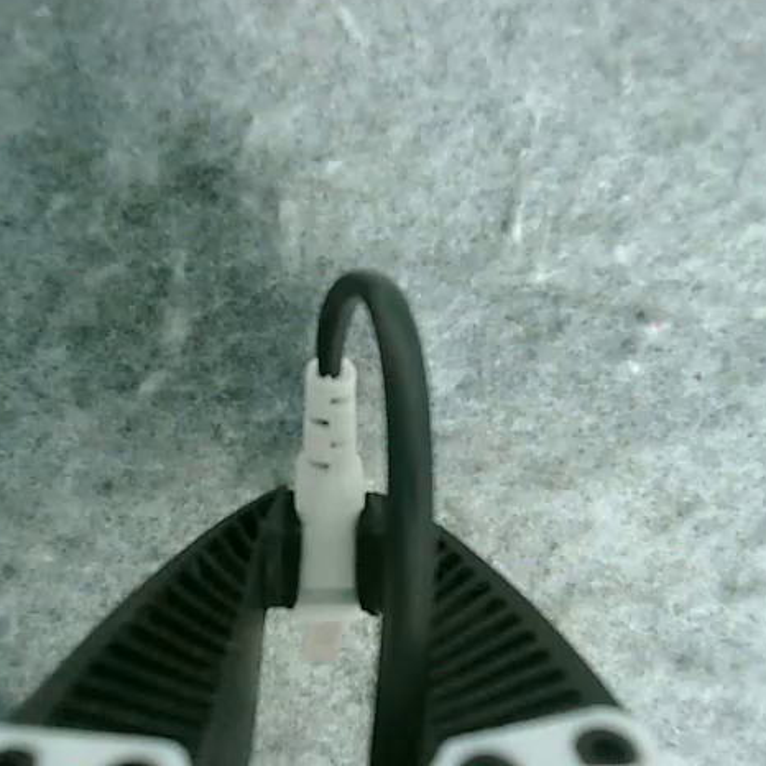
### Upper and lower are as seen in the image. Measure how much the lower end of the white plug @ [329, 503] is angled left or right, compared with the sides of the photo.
0°

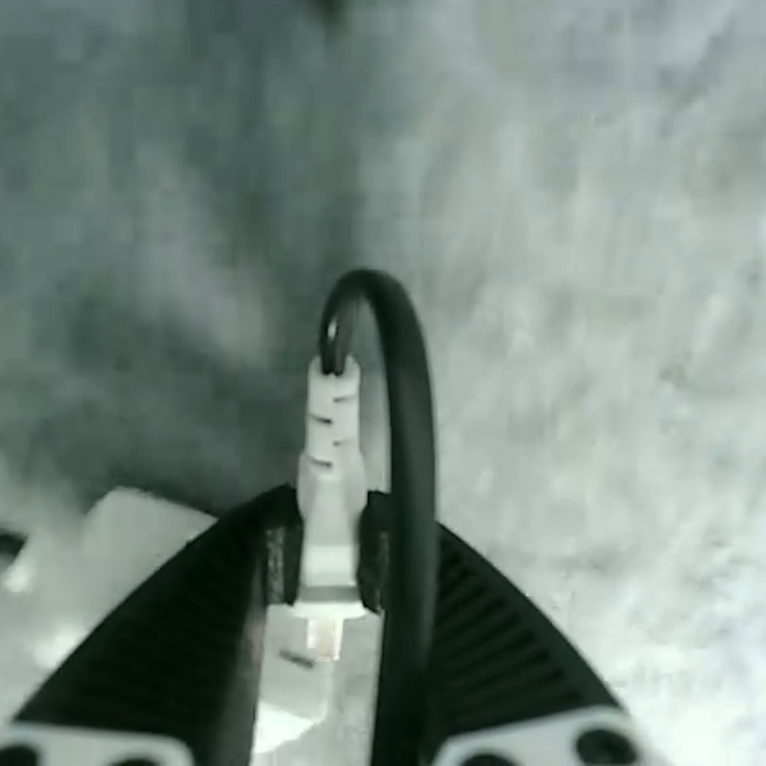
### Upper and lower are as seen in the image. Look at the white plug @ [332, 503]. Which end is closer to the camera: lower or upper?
upper

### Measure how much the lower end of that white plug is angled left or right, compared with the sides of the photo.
3° left

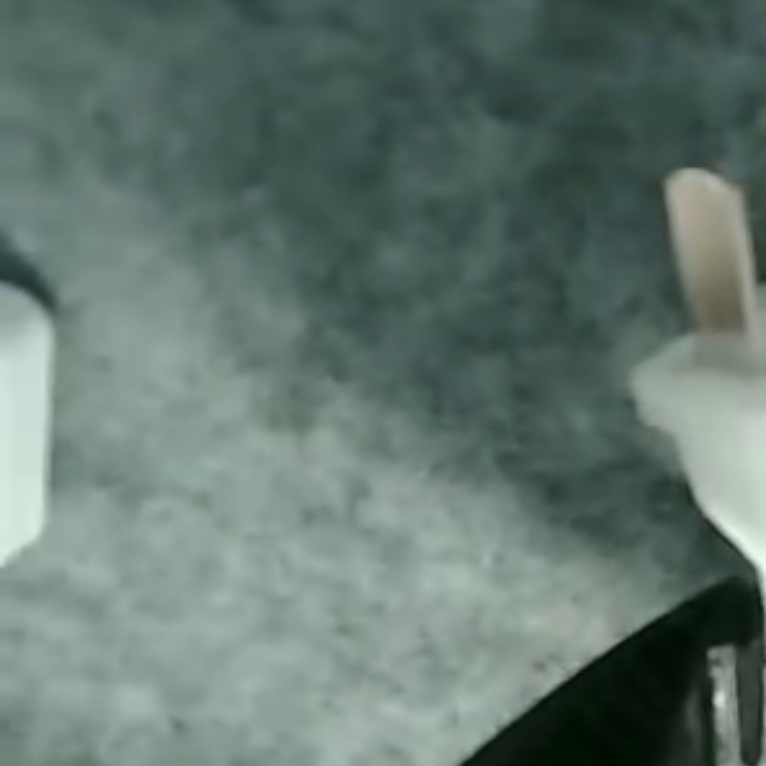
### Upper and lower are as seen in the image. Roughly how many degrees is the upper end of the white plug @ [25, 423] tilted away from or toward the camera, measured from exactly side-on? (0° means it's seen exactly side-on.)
33° toward

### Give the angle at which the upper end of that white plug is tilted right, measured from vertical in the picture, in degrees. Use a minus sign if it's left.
1

